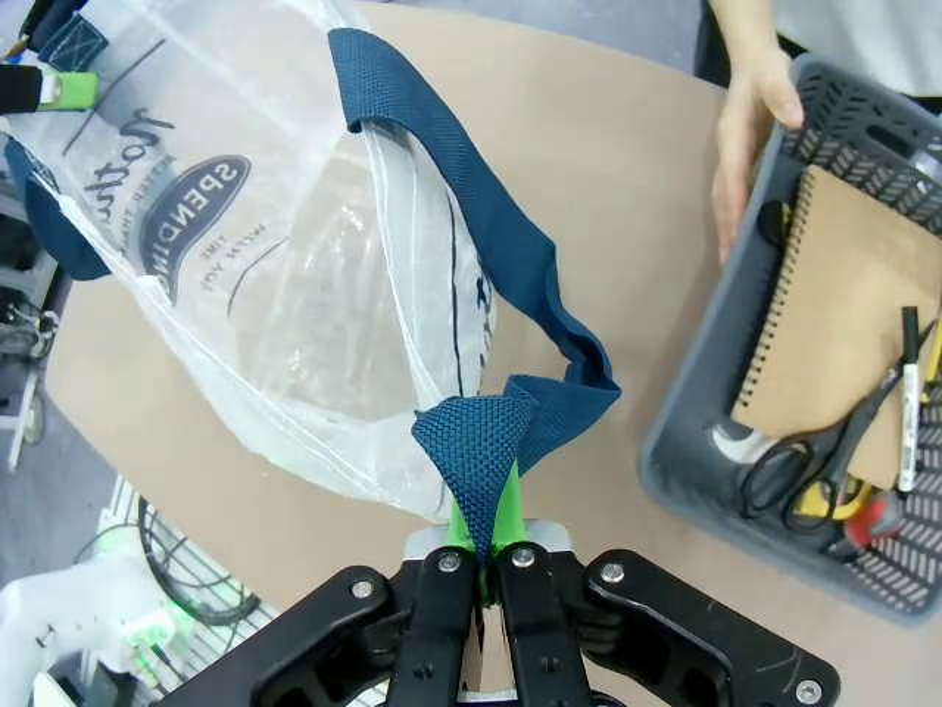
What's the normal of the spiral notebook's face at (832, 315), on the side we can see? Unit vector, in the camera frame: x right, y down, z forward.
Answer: x=-0.31, y=-0.06, z=-0.95
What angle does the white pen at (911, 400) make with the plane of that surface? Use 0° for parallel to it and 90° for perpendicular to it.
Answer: 3 degrees.
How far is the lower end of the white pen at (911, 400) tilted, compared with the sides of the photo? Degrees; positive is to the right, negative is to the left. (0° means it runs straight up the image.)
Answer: -1
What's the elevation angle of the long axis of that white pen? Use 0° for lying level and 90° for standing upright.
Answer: 8 degrees.
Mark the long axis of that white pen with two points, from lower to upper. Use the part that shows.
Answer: (904, 494) and (908, 307)
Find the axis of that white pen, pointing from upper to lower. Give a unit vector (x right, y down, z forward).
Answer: x=0.03, y=1.00, z=-0.01
